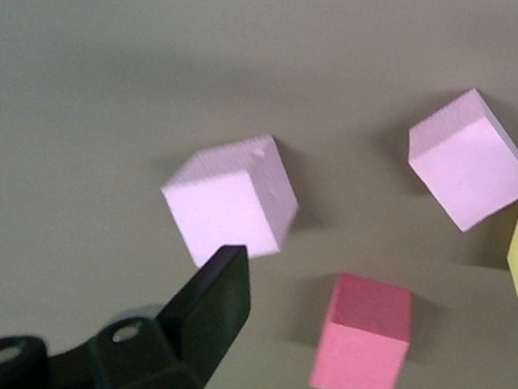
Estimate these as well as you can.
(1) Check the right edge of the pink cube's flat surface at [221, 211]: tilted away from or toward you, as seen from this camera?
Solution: toward
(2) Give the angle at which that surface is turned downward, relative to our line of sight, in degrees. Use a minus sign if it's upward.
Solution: 30
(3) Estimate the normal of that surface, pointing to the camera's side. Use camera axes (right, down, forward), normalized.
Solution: (-0.26, 0.46, -0.85)
